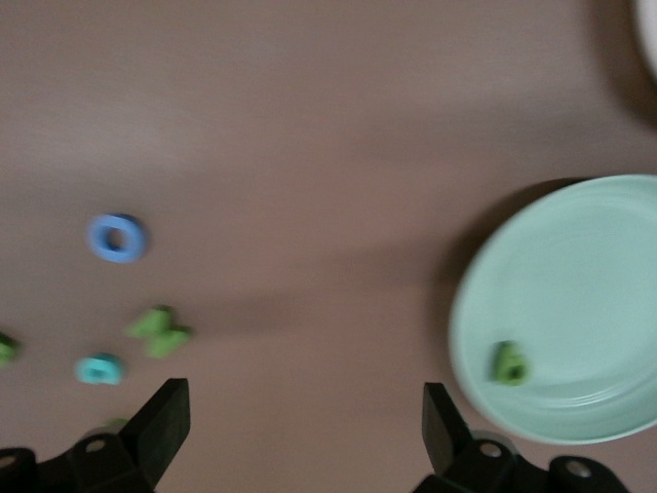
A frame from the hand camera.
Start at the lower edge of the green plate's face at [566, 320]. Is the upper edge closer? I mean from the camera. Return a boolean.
true
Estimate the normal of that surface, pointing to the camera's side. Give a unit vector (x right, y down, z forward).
[0.02, 0.25, -0.97]
